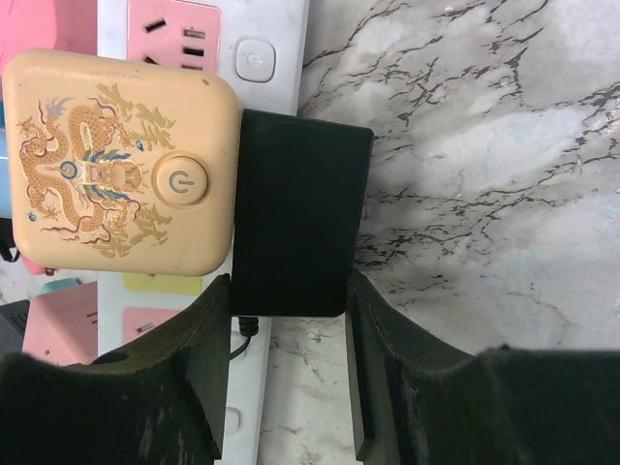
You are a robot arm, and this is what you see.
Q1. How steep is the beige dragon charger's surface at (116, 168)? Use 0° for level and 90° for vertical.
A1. 37°.

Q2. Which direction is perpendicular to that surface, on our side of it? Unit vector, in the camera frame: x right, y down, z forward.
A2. [0.09, 0.16, -0.98]

